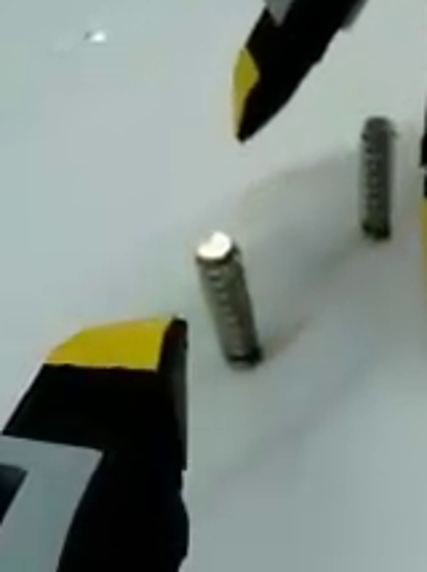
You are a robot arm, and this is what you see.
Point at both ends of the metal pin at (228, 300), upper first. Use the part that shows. (212, 234) and (246, 366)
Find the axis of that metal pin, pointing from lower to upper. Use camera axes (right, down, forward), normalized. (-0.17, -0.72, -0.68)
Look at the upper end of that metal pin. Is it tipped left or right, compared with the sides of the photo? Left
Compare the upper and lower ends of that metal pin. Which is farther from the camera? The lower end
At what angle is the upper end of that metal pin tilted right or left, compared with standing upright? Right by 1°
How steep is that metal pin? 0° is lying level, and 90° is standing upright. 87°
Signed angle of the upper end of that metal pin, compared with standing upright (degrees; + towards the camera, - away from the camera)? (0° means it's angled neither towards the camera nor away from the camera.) -3
